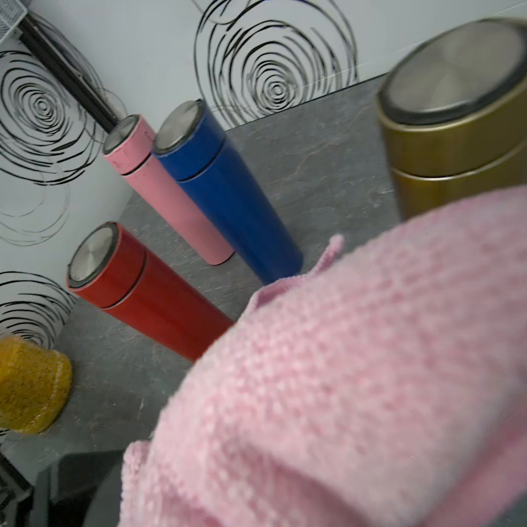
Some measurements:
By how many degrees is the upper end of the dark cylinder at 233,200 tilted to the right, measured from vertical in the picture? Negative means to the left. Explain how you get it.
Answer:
Ends: upper 169,115; lower 291,278
Result: -37
